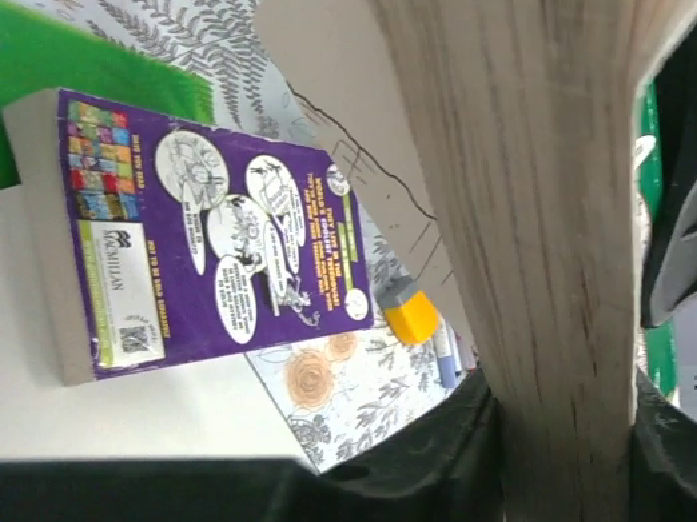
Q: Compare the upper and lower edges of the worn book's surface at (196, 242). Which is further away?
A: The upper edge
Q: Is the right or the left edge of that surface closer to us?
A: The left edge
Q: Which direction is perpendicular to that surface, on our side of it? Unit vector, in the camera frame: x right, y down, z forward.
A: x=0.76, y=-0.15, z=-0.63
